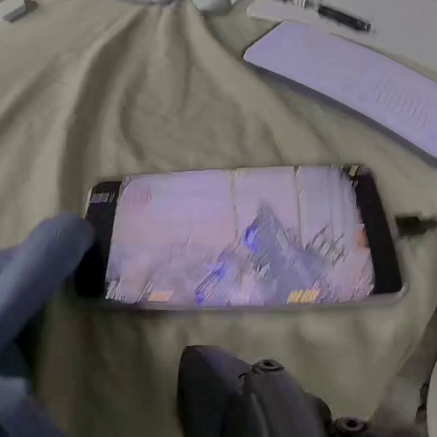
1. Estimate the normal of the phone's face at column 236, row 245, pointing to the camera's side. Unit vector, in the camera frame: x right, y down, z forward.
(-0.01, -0.52, -0.85)
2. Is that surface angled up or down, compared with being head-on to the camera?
up
